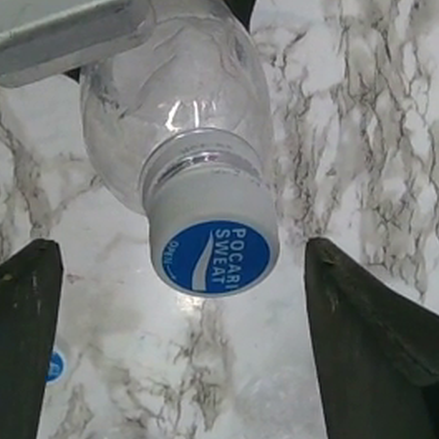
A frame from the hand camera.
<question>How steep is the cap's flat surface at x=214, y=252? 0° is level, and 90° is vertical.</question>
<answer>21°</answer>
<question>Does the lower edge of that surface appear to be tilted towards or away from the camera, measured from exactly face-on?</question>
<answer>away</answer>
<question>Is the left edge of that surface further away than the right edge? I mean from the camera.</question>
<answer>nope</answer>
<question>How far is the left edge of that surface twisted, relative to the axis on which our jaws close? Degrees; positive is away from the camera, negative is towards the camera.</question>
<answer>-10</answer>
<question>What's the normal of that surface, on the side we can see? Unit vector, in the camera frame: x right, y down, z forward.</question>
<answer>(0.19, 0.64, -0.75)</answer>
